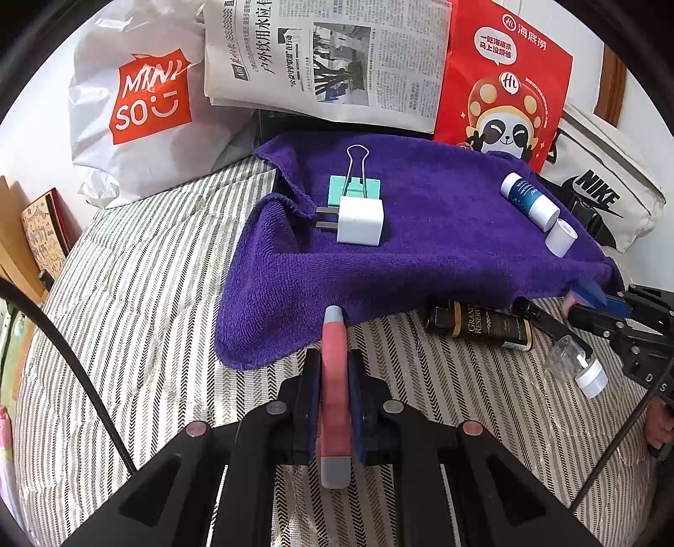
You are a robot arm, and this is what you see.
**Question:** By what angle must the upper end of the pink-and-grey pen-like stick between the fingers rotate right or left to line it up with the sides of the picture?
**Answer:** 0°

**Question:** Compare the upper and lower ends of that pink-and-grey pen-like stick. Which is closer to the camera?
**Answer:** the lower end

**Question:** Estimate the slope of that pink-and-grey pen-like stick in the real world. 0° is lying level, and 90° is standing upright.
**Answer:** 2°

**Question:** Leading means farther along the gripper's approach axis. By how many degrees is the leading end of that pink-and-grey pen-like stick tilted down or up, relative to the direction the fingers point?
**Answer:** up by 39°

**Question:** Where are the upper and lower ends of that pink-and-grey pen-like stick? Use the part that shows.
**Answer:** (334, 306) and (335, 488)

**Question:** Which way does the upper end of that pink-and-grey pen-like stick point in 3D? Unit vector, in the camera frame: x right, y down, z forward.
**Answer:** (-0.01, -0.77, 0.64)

